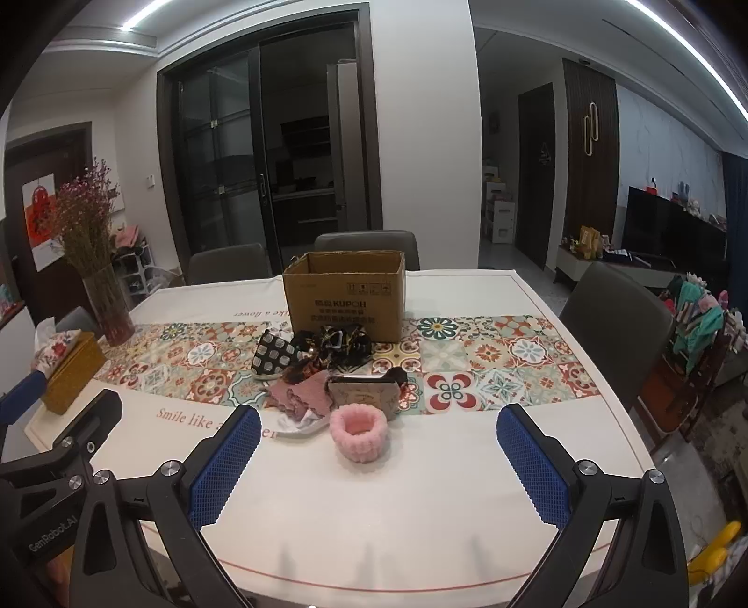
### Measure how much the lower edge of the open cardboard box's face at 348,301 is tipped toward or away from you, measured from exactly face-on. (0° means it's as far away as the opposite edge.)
29° away from me

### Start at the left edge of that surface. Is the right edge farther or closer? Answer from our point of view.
Closer

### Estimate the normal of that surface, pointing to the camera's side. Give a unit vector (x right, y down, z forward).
[-0.17, 0.48, -0.86]

